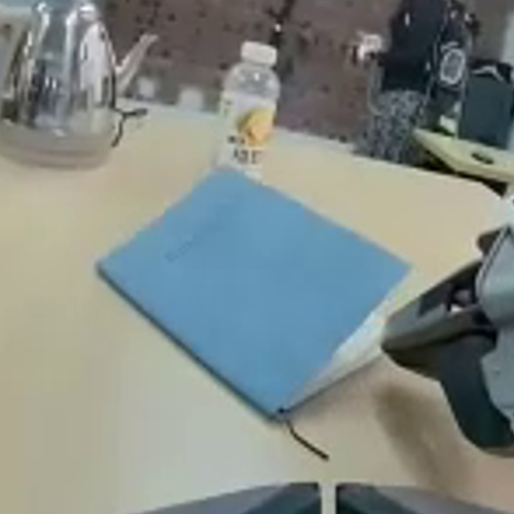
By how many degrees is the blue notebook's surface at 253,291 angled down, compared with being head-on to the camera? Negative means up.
-34
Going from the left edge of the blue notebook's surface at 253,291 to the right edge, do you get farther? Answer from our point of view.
no
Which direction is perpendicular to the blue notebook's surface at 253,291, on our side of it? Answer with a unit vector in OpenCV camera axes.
[-0.28, -0.59, -0.75]
